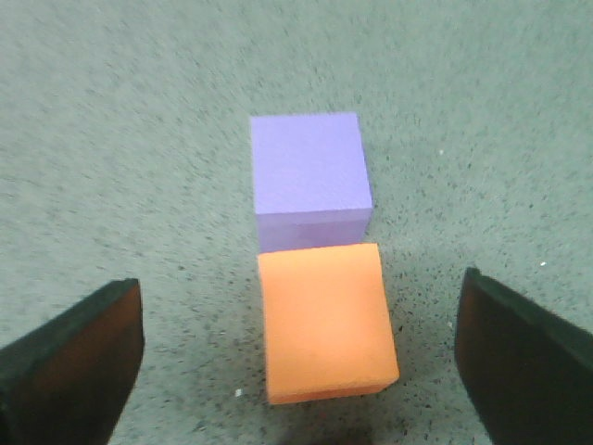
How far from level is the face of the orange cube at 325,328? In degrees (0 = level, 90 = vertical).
1 deg
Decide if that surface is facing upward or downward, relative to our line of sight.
Upward
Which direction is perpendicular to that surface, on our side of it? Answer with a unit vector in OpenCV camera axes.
(0.01, -0.42, -0.91)
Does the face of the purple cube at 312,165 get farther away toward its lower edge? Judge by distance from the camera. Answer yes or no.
No
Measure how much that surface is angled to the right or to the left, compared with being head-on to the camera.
To the right by 3 deg
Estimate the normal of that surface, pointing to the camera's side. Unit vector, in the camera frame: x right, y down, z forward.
(0.01, -0.41, -0.91)
